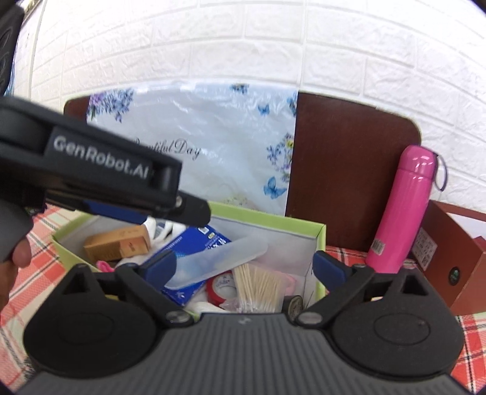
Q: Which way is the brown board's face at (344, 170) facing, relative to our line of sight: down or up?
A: down
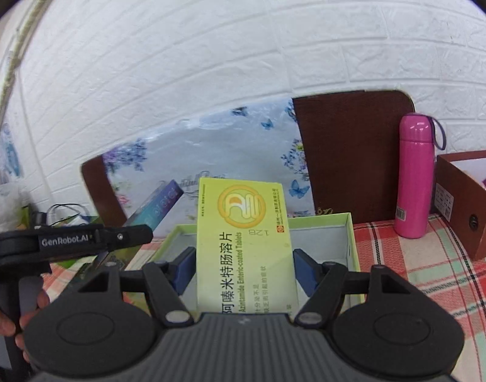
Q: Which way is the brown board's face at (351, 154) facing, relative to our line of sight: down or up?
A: down
